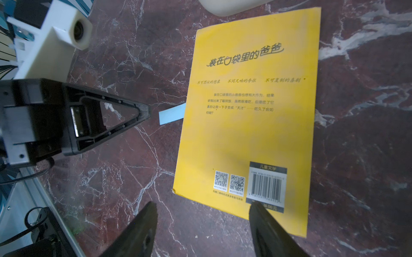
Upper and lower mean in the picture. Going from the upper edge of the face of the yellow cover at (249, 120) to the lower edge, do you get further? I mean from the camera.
no
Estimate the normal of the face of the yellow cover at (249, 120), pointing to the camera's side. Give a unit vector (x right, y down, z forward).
[-0.36, -0.14, -0.92]
